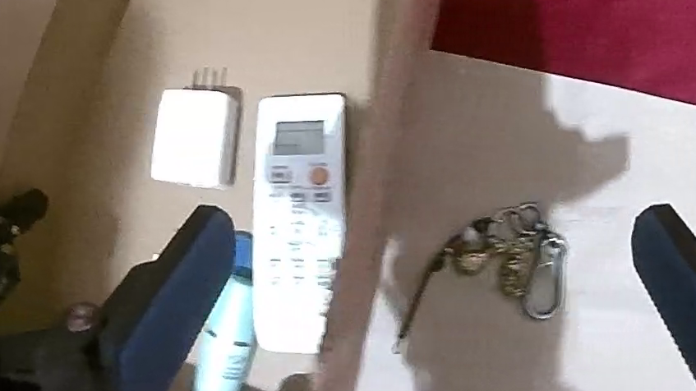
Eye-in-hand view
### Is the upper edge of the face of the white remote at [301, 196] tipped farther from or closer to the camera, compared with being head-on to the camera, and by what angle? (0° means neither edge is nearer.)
Farther from the camera by 13 deg.

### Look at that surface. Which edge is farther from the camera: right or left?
The left edge.

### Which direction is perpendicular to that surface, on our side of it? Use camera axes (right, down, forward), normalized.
[-0.18, -0.21, -0.96]

